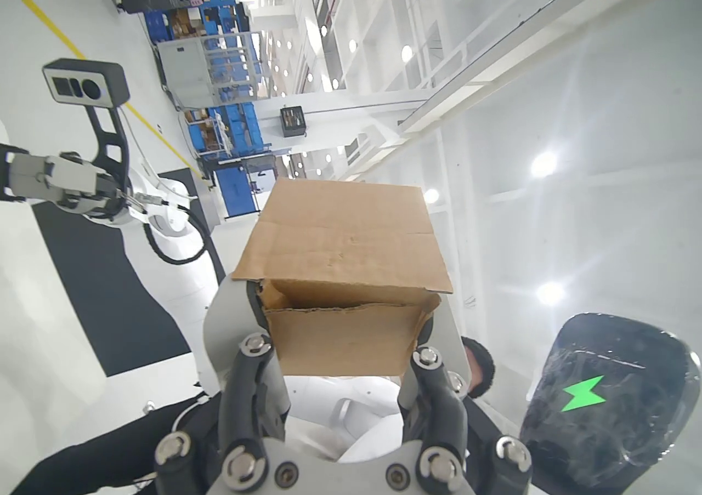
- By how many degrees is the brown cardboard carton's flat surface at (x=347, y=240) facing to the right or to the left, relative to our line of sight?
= 5 degrees to the right
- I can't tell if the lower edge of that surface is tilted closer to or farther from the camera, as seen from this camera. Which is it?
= closer to the camera
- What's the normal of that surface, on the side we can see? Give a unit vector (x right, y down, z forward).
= [0.06, -0.75, -0.66]
